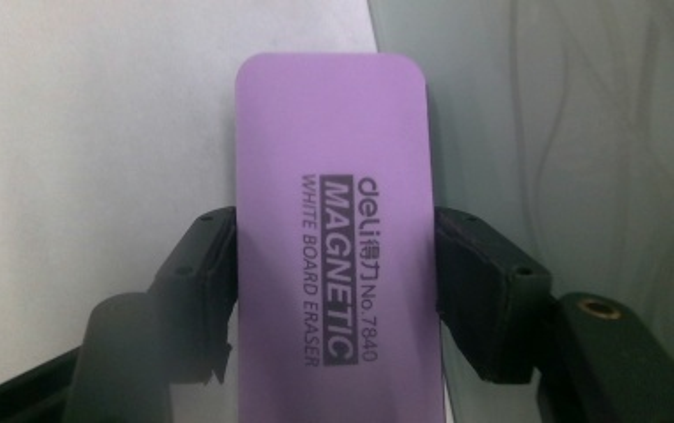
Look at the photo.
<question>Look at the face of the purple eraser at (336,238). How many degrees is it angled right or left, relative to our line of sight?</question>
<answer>7 degrees right</answer>
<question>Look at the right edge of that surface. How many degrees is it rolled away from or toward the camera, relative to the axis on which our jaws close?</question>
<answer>1 degree away from the camera</answer>
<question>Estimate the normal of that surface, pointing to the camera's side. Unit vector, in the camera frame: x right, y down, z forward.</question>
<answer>[0.13, -0.08, -0.99]</answer>
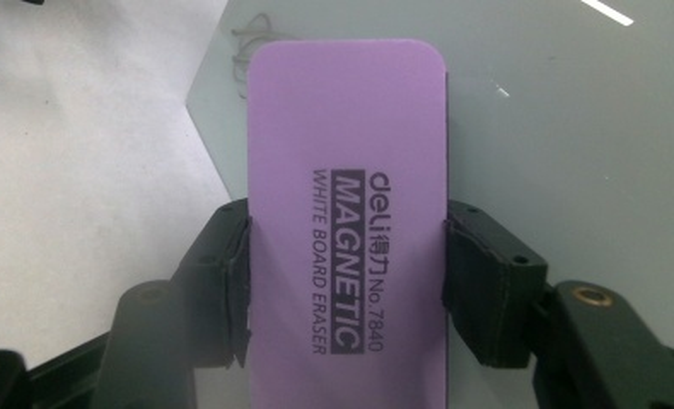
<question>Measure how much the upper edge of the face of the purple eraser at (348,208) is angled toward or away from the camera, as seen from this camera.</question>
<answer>2 degrees toward the camera</answer>
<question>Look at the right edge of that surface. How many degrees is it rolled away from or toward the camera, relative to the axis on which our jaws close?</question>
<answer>3 degrees toward the camera</answer>
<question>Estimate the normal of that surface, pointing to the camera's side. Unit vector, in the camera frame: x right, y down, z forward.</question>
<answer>[0.01, 0.02, -1.00]</answer>
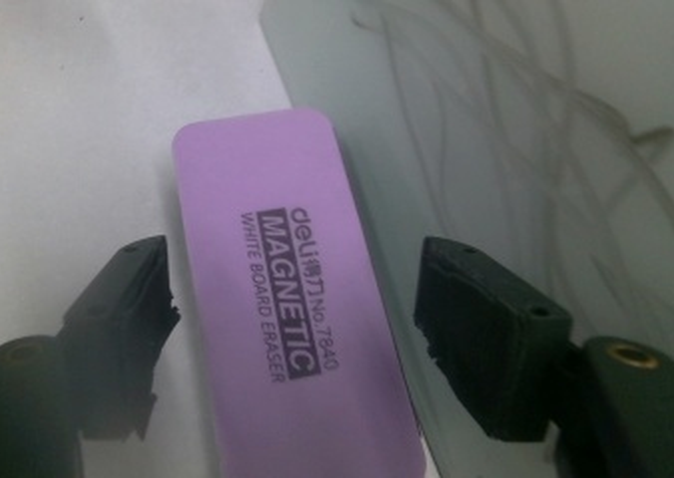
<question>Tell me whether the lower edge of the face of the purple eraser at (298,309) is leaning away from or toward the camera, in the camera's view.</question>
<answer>Toward the camera</answer>
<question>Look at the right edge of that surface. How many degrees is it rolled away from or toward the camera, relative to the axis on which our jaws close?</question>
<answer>2 degrees away from the camera</answer>
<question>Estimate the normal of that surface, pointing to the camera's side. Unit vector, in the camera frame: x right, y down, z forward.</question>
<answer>[0.21, -0.32, -0.92]</answer>
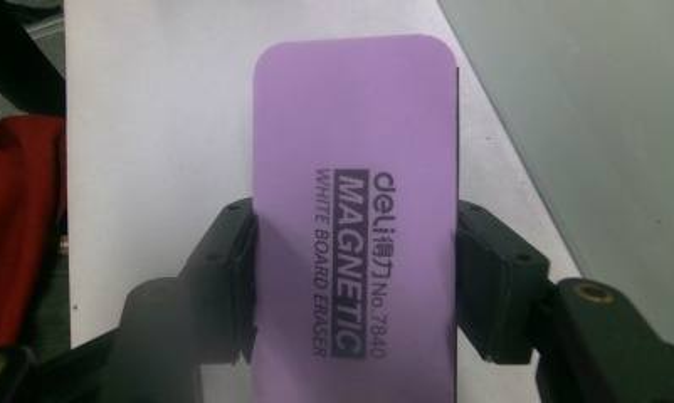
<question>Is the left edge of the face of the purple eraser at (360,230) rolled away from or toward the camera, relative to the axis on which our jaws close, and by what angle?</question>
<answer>10 degrees away from the camera</answer>
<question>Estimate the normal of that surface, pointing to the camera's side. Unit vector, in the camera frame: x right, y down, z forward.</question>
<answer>[-0.11, -0.04, -0.99]</answer>
